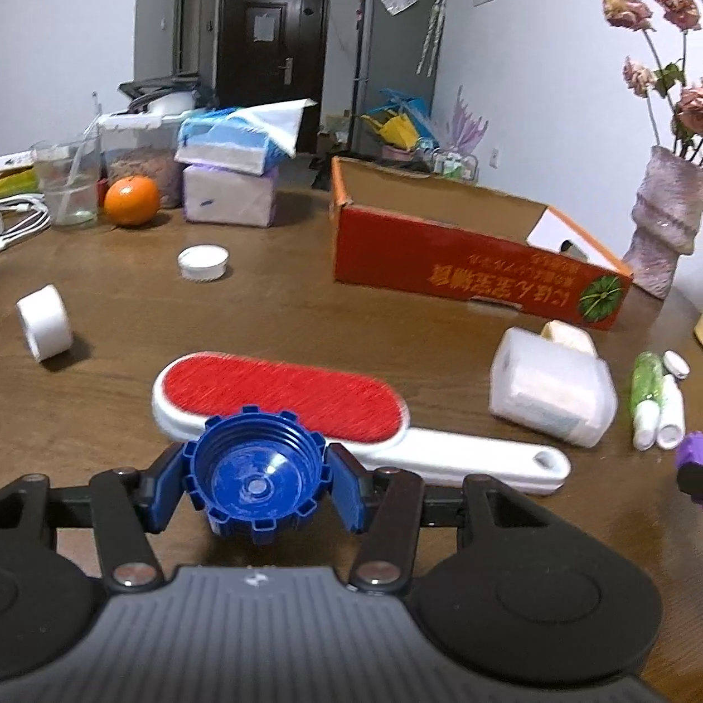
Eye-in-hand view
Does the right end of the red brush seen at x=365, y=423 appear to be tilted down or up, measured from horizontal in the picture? down
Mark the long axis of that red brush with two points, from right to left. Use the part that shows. x=566, y=483 and x=162, y=354
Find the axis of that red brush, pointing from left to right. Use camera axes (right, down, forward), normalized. [0.95, 0.30, 0.03]
